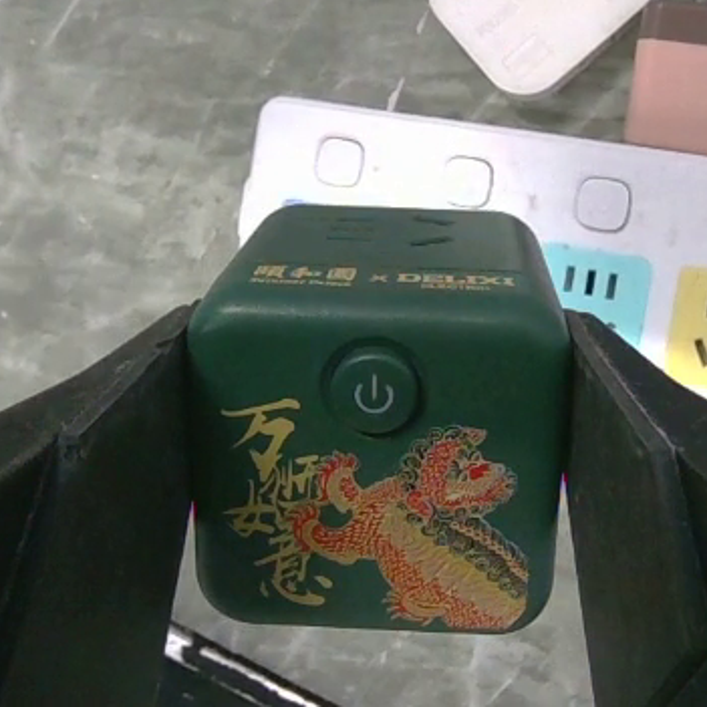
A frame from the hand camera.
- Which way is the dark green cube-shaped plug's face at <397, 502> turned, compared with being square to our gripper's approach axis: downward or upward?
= Up
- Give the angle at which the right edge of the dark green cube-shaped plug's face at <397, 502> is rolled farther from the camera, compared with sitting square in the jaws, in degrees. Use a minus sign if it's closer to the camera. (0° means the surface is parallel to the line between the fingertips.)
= -4
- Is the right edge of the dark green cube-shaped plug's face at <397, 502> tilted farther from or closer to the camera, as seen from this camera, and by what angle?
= Closer by 7°
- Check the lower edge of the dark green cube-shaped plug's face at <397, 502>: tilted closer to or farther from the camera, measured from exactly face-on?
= Farther
